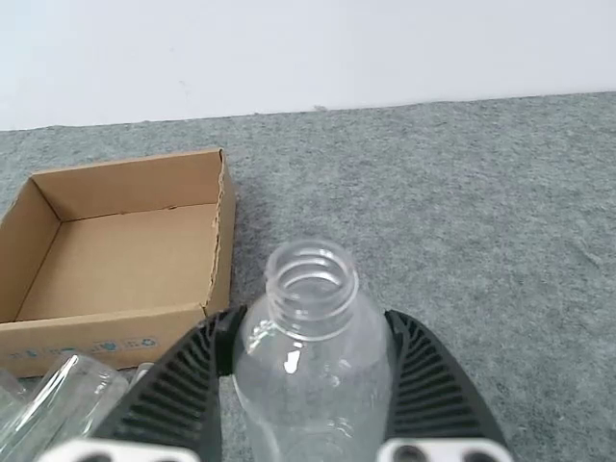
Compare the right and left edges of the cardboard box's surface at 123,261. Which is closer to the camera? right
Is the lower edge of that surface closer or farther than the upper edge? closer
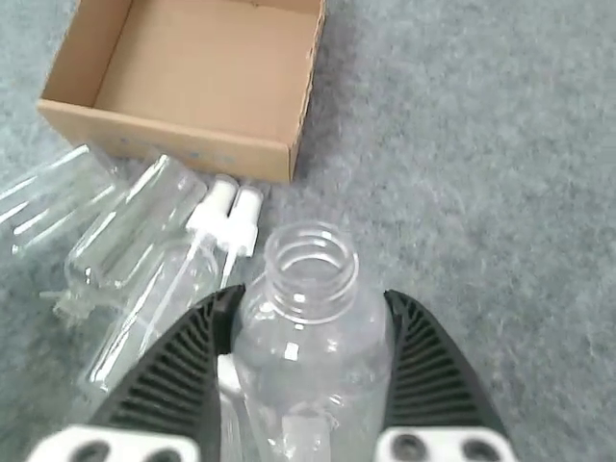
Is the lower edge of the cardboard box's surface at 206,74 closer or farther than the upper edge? closer
